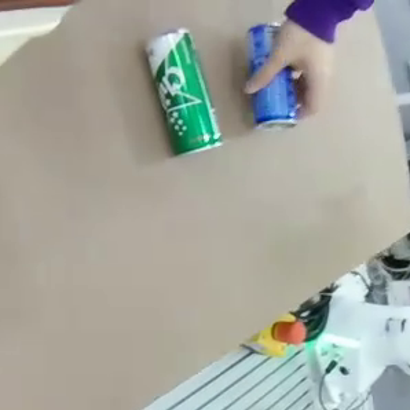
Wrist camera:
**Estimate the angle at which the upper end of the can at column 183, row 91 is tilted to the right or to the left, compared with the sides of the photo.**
17 deg left.

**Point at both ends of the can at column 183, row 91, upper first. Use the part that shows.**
column 164, row 33 and column 201, row 150

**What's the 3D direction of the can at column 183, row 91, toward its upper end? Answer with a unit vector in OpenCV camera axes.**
(-0.28, -0.95, -0.12)

